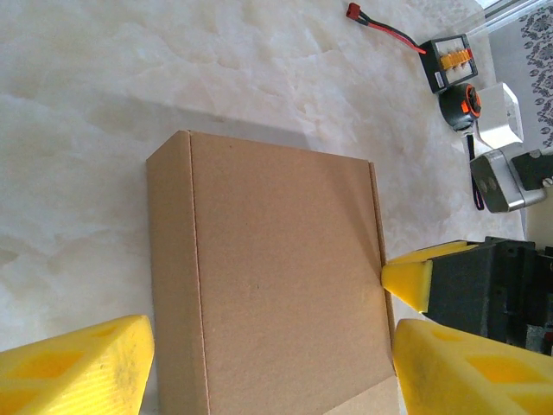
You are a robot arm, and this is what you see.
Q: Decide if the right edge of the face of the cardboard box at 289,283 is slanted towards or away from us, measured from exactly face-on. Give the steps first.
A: Normal (right, down, forward): (0.62, -0.17, -0.76)
Result: Away.
